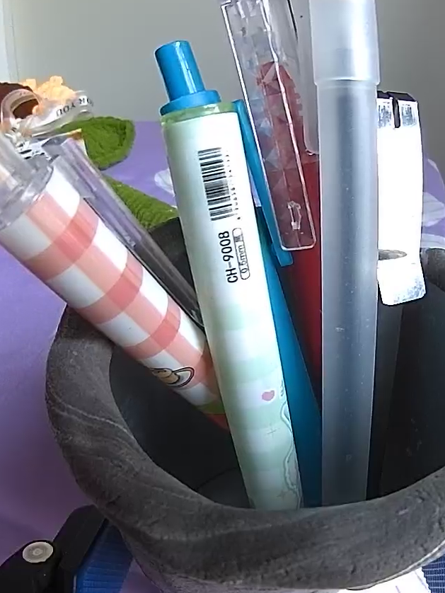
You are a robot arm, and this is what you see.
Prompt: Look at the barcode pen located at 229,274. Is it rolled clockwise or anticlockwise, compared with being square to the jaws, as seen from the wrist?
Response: anticlockwise

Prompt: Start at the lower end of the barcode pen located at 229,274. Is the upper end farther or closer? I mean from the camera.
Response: closer

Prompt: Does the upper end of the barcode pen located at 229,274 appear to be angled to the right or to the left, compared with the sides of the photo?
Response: to the left

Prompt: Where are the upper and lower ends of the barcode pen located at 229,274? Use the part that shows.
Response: 185,39 and 281,511

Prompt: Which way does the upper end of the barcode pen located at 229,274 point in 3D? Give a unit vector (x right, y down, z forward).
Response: x=-0.21, y=-0.96, z=-0.21

